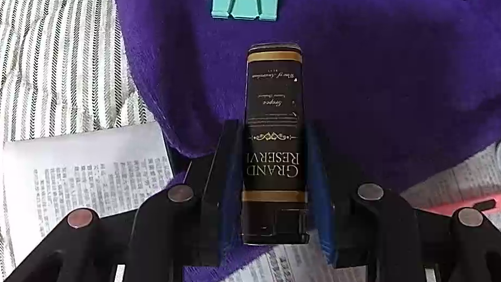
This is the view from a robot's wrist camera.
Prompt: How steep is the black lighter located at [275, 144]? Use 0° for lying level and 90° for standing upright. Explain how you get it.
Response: Ends: lower [277, 245]; upper [273, 43]
Axis, upper to lower (right, down, forward): [-0.01, 0.98, -0.19]
Up: [0.01, -0.24, -0.97]
Result: 3 deg

